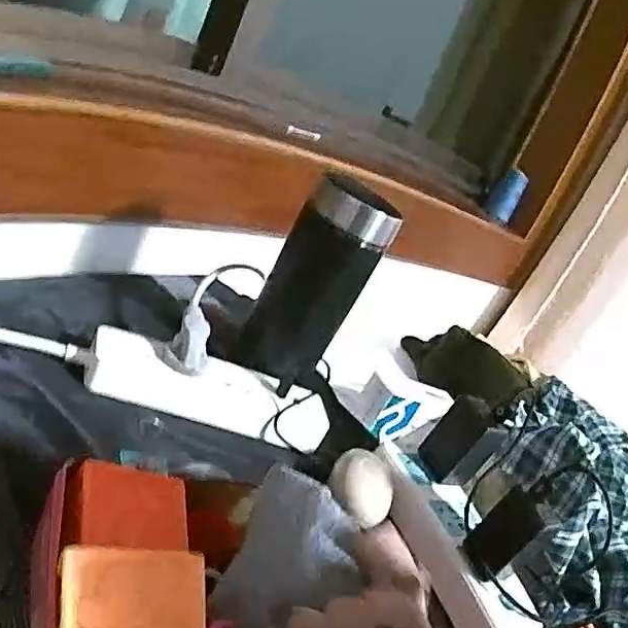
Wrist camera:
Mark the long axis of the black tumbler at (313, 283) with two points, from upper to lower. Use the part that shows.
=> (363, 185) and (261, 382)
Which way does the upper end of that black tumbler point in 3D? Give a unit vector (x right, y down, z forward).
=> (0.46, -0.82, -0.35)
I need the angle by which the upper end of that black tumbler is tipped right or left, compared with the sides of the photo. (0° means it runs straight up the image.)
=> 27° right
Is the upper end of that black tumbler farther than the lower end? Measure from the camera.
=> no
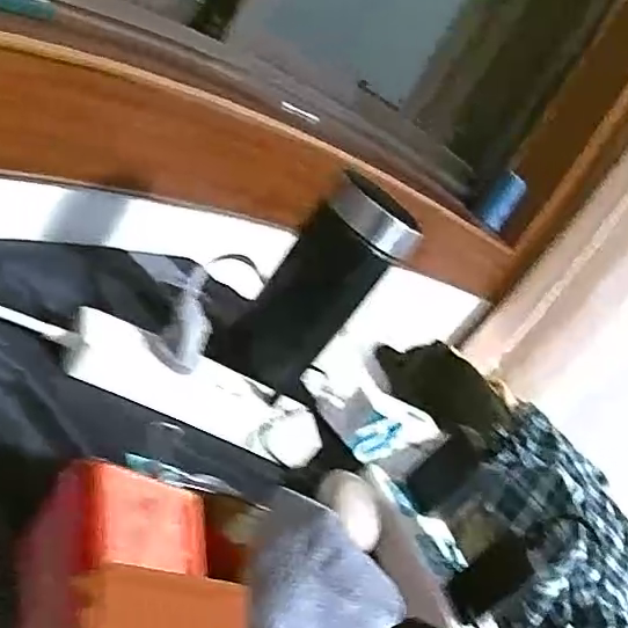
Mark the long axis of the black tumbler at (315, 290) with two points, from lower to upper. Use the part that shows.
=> (240, 384) and (388, 195)
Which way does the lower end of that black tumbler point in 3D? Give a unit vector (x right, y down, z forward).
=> (-0.61, 0.73, 0.31)
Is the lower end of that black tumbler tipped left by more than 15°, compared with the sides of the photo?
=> yes
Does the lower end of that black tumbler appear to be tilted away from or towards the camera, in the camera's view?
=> away from the camera
